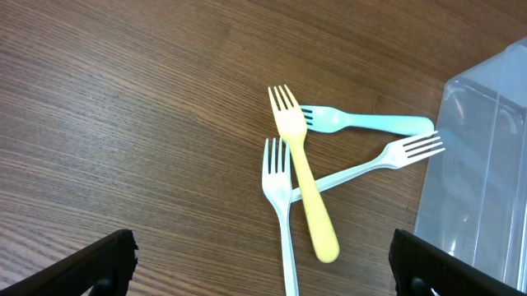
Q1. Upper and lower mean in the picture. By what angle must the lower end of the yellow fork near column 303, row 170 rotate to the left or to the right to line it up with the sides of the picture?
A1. turn it to the left by 16°

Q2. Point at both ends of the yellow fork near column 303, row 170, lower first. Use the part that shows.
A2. column 329, row 262 and column 279, row 84

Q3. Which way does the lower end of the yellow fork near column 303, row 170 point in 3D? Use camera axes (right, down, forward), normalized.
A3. (0.27, 0.96, -0.04)

